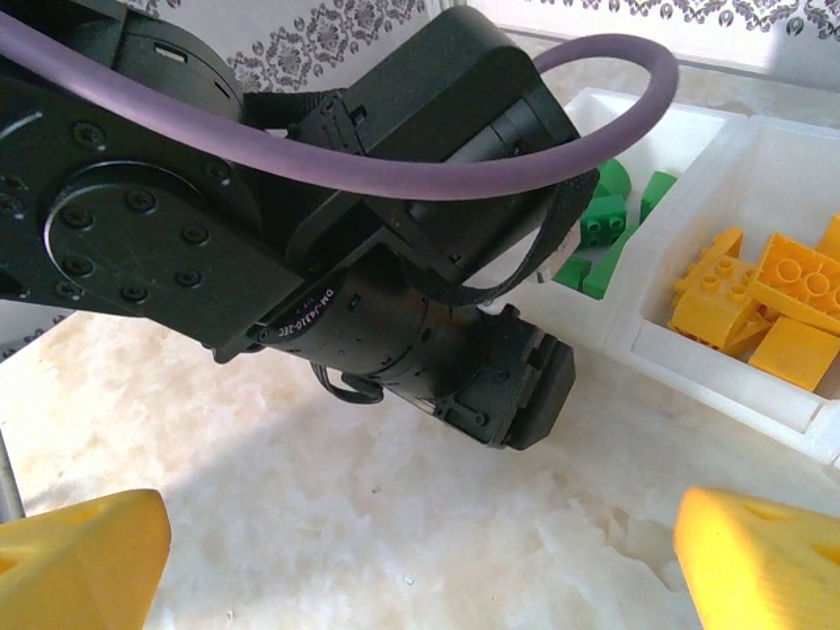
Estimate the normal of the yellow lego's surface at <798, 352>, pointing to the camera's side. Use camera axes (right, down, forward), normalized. (-0.30, -0.60, -0.74)
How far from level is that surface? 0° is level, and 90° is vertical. 4°
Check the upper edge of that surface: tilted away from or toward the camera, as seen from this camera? away
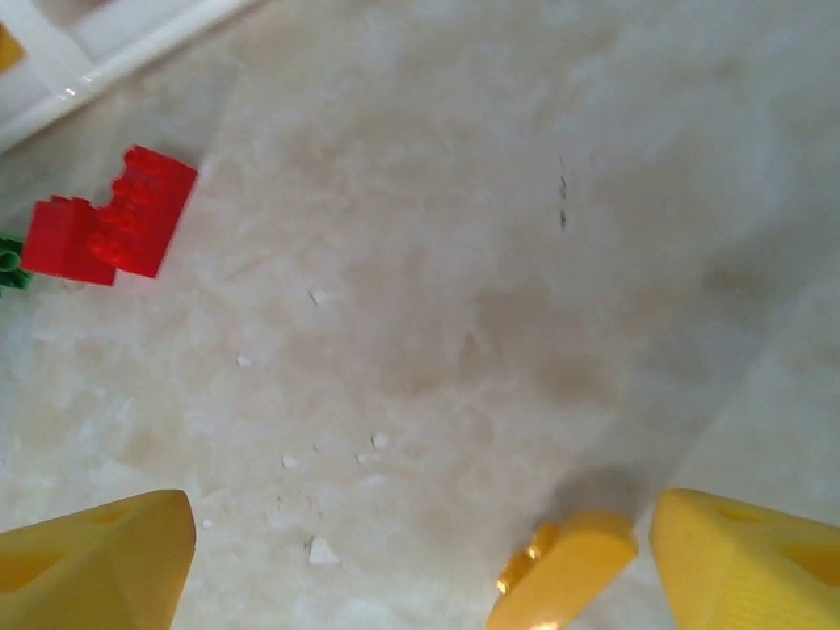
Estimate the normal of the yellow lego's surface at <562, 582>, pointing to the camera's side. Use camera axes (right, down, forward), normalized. (-0.32, -0.11, -0.94)
